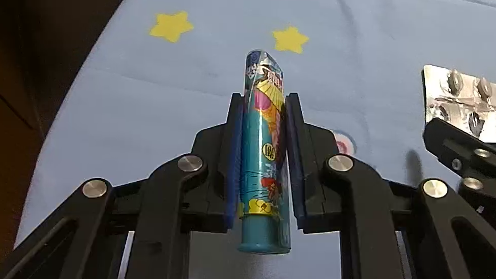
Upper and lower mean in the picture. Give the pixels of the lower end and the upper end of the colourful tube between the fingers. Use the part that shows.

x=265, y=253 and x=262, y=50

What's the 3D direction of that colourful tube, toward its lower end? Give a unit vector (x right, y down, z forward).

[-0.02, 0.91, -0.42]

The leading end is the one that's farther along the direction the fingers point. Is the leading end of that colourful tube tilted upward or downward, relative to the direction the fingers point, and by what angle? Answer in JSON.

{"direction": "up", "degrees": 28}

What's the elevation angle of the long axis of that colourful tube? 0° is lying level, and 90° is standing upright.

1 degree

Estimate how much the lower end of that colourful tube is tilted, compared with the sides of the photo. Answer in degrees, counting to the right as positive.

1

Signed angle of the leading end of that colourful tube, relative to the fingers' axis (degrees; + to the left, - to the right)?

0

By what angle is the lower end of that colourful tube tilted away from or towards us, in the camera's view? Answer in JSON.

{"direction": "towards", "degrees": 25}

